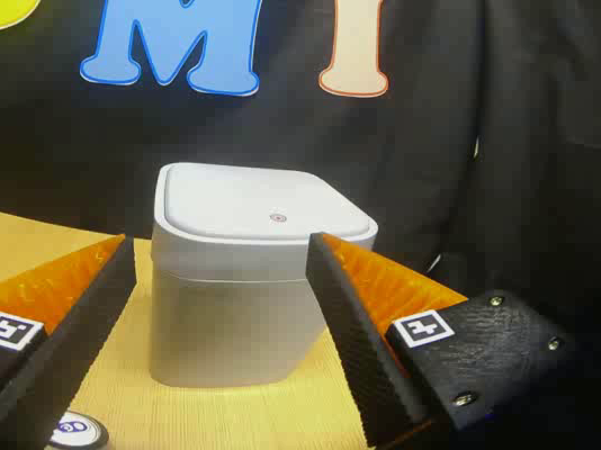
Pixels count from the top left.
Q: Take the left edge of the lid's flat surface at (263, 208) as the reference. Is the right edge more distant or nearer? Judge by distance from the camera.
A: more distant
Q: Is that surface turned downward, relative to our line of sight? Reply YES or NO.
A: NO
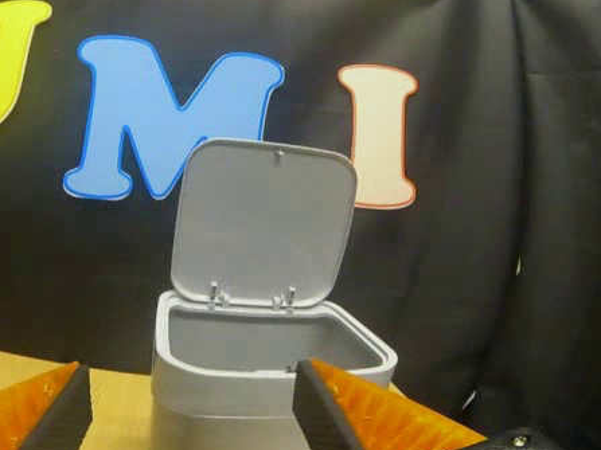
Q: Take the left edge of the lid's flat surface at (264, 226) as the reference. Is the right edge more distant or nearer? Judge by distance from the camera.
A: more distant
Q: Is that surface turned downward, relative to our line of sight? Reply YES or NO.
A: YES
